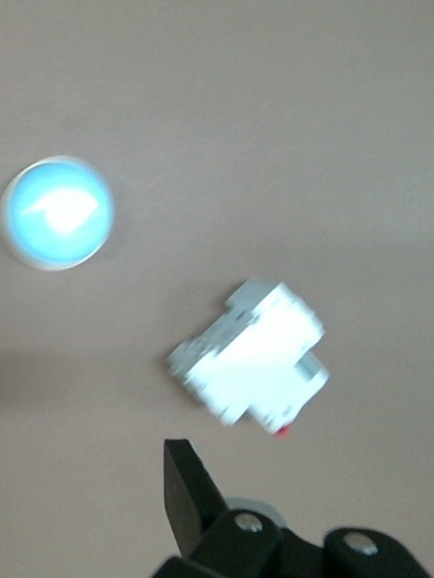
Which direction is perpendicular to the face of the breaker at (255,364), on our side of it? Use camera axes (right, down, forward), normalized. x=0.43, y=0.10, z=-0.90
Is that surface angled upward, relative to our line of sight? nope
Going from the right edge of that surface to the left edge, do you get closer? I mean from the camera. yep
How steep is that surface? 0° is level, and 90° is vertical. 1°
